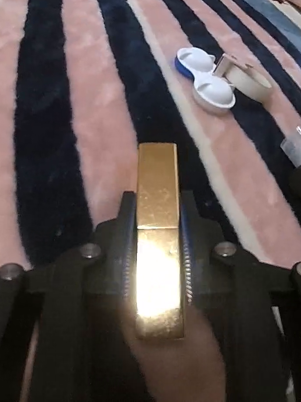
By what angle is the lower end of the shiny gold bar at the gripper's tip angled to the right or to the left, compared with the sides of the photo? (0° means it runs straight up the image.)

0°

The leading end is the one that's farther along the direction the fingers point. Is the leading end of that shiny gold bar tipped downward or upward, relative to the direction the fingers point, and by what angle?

32° upward

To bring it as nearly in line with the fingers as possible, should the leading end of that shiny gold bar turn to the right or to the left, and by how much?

0°

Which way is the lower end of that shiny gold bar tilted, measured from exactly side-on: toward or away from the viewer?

toward the viewer

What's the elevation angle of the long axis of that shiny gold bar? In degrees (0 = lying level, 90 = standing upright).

3°

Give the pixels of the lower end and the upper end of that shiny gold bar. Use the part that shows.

<159, 338> and <157, 143>

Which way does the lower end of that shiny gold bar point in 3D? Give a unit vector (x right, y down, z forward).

[-0.01, 0.89, -0.46]

